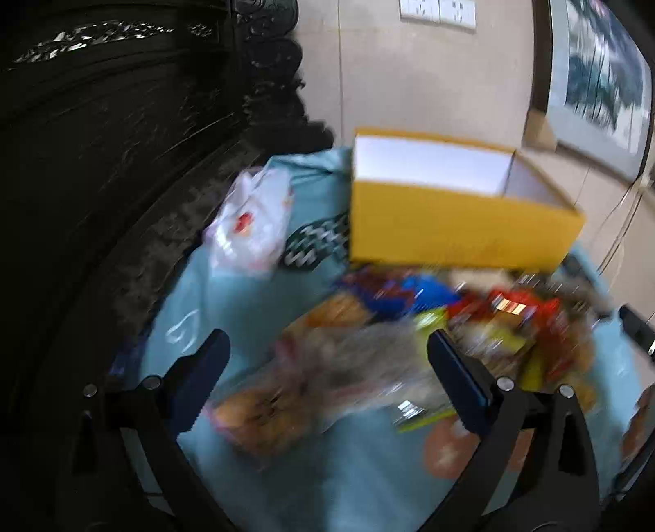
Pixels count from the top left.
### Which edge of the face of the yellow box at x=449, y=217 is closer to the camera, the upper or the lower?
the upper edge

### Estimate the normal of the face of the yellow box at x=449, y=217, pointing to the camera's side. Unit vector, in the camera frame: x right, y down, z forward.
x=-0.13, y=0.70, z=-0.70

